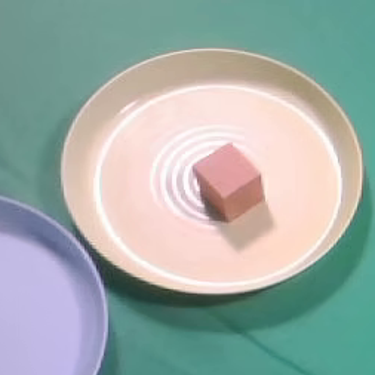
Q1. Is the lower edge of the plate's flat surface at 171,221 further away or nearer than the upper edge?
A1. nearer

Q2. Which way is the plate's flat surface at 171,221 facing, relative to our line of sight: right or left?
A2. left

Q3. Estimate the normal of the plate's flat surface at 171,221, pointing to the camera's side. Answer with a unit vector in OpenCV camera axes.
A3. [-0.17, -0.54, -0.82]

